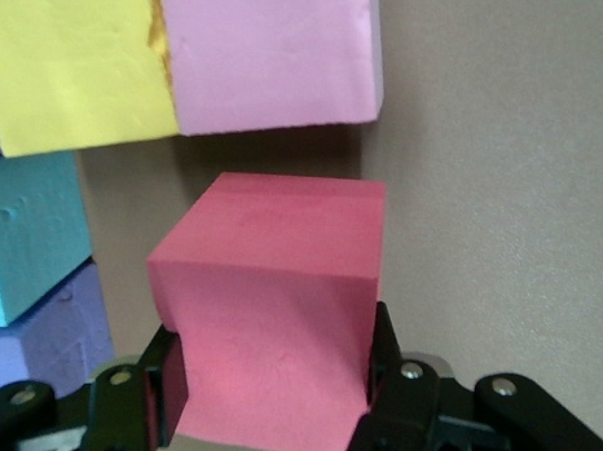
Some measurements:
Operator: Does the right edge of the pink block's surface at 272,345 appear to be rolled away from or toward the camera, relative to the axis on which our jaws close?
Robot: toward the camera
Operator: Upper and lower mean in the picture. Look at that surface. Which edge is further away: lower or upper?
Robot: the lower edge
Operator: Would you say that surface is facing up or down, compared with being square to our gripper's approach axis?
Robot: down
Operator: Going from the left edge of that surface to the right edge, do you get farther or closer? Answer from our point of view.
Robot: closer
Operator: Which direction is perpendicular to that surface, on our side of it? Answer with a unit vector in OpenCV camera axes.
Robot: (-0.16, 0.45, -0.88)
